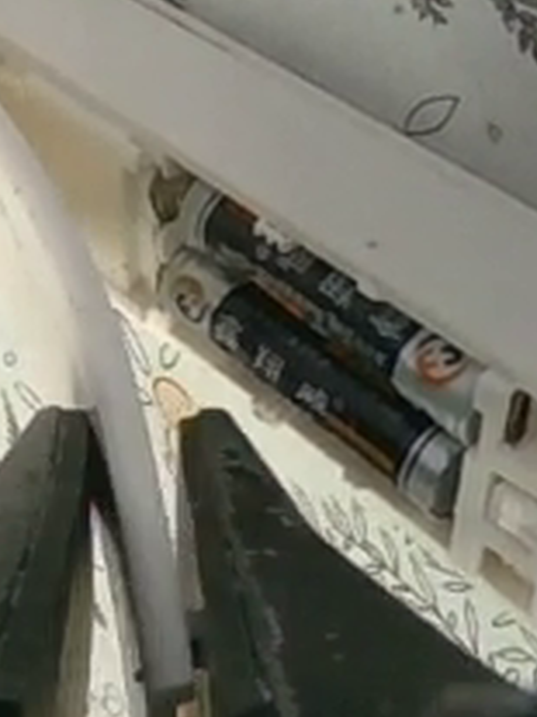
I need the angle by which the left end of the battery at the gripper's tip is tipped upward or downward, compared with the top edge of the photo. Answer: Up by 38°
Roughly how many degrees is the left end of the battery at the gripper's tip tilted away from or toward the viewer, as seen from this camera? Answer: Away by 33°
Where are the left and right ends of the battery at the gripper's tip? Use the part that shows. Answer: (166, 263) and (464, 494)
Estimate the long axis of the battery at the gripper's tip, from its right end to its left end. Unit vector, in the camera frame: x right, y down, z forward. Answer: (-0.65, -0.51, 0.56)
